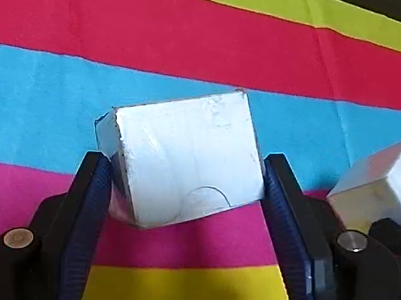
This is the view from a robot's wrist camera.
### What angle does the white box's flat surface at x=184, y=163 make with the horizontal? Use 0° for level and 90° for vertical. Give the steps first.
Normal (right, down, forward): [0.37, -0.08, -0.92]
Up: [0.40, -0.35, -0.85]
Result: 16°.

